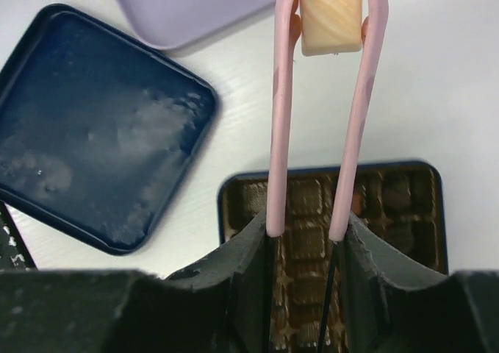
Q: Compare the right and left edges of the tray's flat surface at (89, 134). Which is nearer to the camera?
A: right
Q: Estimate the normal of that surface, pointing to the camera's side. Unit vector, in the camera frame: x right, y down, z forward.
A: x=-0.15, y=0.00, z=-0.99
